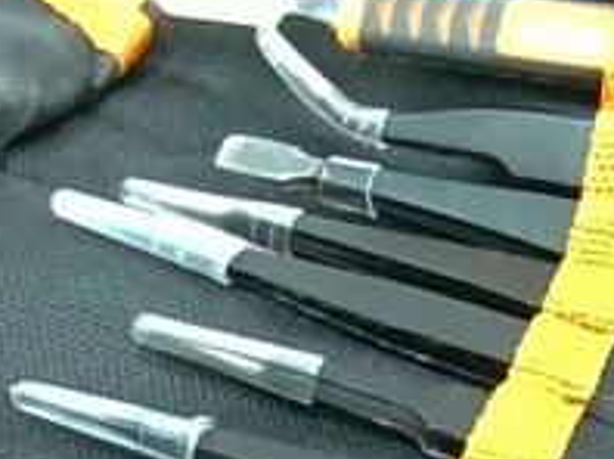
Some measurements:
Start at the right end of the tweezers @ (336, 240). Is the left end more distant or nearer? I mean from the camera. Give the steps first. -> Ends: left (119, 188); right (548, 293)
Axis, right to left (right, down, forward): x=-0.94, y=-0.21, z=0.28
Result: More distant.
